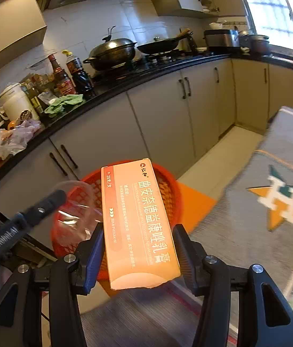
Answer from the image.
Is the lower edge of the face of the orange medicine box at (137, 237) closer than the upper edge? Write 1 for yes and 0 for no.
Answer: 1
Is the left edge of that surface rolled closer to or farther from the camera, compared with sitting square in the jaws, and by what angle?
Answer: farther from the camera by 1 degree
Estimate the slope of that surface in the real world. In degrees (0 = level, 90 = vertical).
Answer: 18 degrees
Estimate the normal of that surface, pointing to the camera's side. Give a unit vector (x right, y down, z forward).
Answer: x=0.03, y=-0.62, z=-0.78
